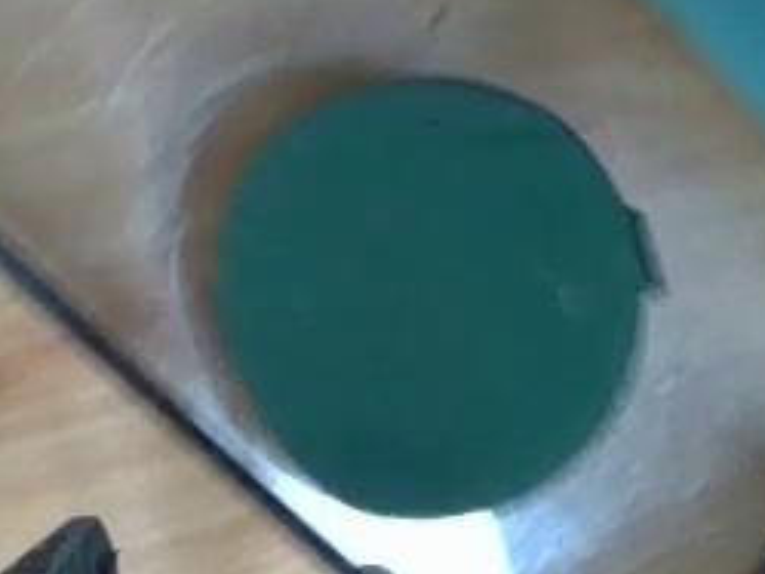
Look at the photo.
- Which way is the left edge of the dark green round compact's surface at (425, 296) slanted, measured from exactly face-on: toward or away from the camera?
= Toward the camera
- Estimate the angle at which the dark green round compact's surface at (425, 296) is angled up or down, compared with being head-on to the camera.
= 3 deg down
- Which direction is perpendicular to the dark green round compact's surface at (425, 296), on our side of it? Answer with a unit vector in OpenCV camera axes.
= [0.25, 0.04, -0.97]
